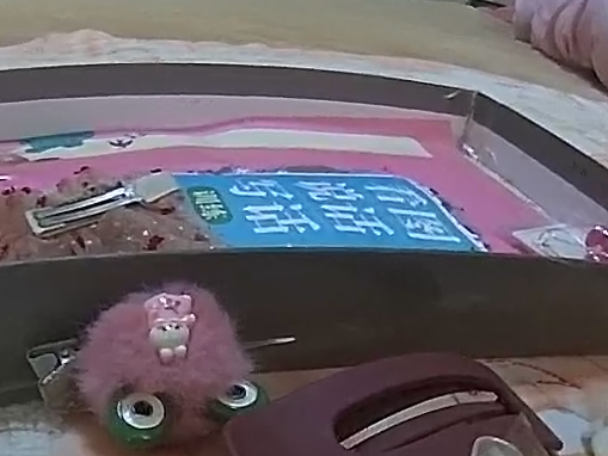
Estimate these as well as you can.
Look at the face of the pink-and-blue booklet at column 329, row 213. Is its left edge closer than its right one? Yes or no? yes
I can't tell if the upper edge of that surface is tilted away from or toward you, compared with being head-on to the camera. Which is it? away
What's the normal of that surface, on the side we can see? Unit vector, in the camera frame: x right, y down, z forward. x=0.19, y=-0.89, z=-0.42
